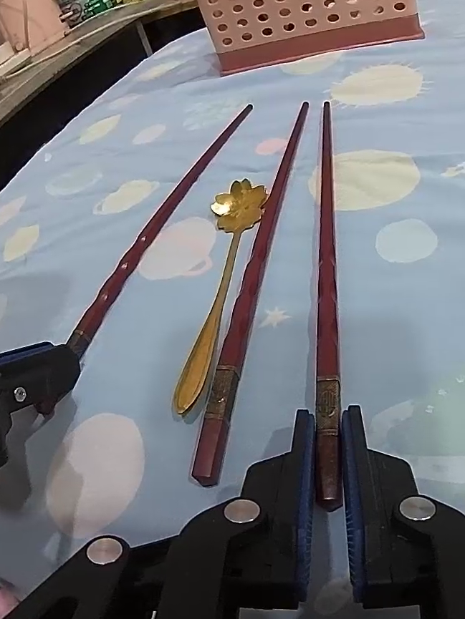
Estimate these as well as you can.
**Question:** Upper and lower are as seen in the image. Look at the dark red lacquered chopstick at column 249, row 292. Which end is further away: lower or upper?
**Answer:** the upper end

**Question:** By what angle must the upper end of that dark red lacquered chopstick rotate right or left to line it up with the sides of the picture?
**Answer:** turn it 15 degrees left

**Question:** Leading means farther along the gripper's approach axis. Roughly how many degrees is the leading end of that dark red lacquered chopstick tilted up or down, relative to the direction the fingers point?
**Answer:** 37 degrees up

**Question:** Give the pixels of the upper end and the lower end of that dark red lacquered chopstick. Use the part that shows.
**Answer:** column 306, row 102 and column 203, row 485

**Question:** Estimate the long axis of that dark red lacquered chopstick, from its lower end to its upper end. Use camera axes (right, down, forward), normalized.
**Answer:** x=0.22, y=-0.78, z=0.59

